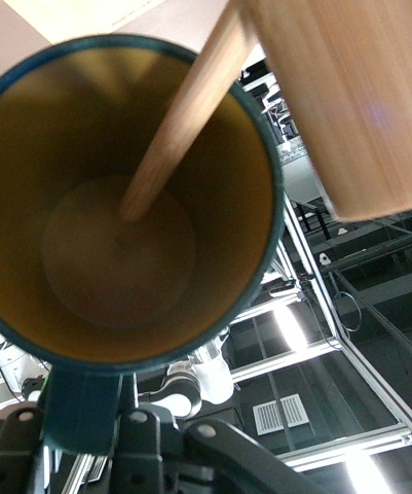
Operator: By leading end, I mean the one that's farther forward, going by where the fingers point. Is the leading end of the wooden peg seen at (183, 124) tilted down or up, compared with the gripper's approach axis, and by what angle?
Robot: 25° down
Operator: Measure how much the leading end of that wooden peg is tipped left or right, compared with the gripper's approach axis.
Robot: 15° left
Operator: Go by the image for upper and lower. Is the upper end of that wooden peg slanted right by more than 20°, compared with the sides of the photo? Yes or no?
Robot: yes
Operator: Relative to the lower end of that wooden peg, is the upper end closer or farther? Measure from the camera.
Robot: closer
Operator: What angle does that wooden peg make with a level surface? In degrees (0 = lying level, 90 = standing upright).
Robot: 17°
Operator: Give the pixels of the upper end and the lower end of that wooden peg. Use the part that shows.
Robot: (251, 9) and (126, 219)
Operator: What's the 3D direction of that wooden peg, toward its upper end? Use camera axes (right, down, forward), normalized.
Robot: [0.41, -0.35, -0.84]
